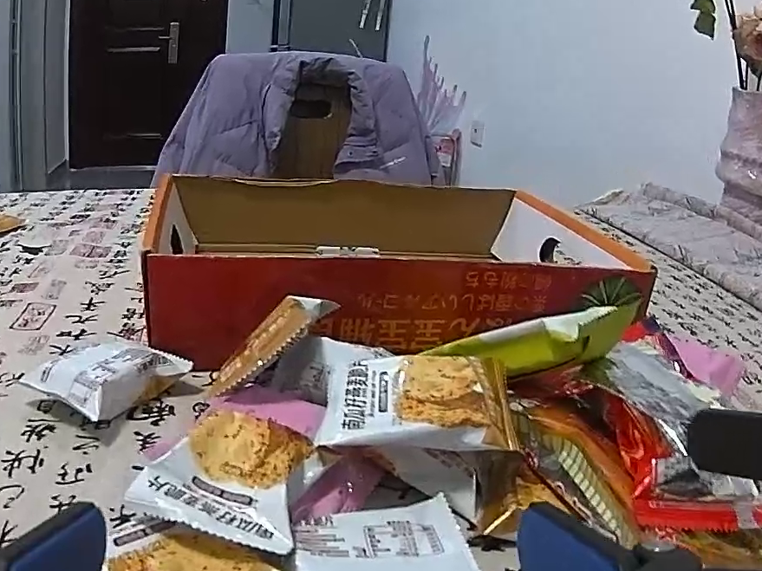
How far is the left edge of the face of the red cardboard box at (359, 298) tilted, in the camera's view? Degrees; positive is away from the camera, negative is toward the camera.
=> -14
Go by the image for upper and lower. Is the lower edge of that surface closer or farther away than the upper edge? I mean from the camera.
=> Farther away.
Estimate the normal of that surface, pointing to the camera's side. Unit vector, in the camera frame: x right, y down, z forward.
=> x=0.24, y=0.42, z=-0.88
